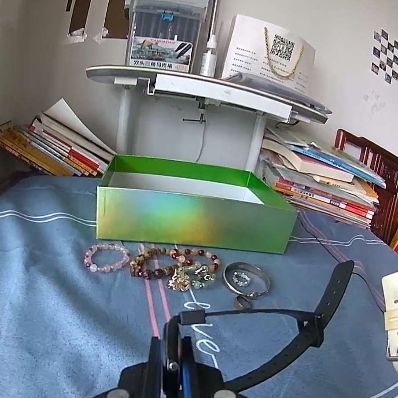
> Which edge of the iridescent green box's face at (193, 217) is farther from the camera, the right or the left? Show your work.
Normal (right, down, forward): x=0.15, y=0.36, z=-0.92
Result: Right
